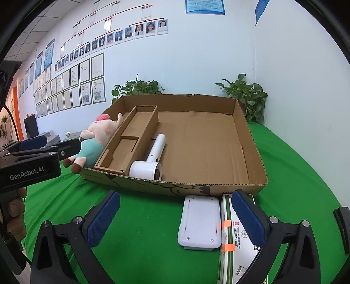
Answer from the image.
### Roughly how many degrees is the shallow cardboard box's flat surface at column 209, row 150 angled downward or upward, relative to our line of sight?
44 deg up

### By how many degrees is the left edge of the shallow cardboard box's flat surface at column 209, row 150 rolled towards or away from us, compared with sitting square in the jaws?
4 deg away

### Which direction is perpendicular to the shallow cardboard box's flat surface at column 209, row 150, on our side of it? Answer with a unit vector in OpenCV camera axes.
[-0.06, -0.74, -0.67]

